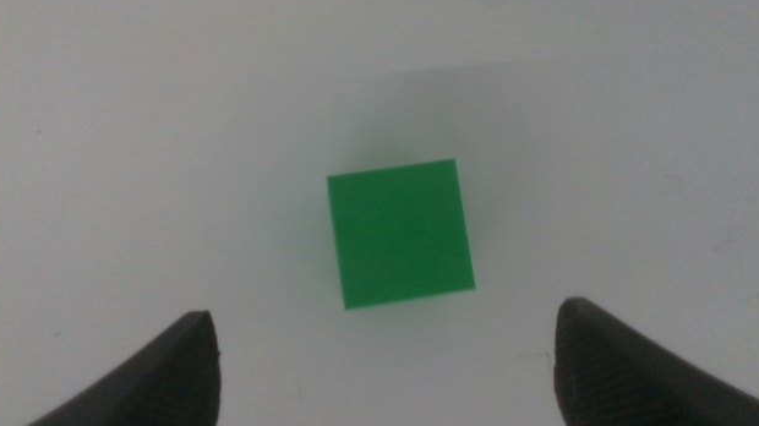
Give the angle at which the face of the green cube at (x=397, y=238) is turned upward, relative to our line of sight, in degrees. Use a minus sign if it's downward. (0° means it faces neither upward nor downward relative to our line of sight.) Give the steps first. Normal (right, down, forward): (0.11, -0.05, -0.99)
Result: 0
